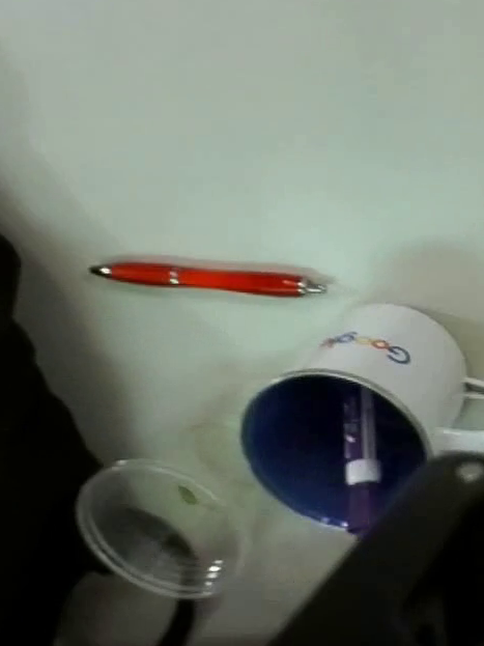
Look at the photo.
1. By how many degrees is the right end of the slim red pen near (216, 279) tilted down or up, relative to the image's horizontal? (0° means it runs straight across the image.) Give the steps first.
Ends: right (326, 289); left (90, 268)
Result: 5° down
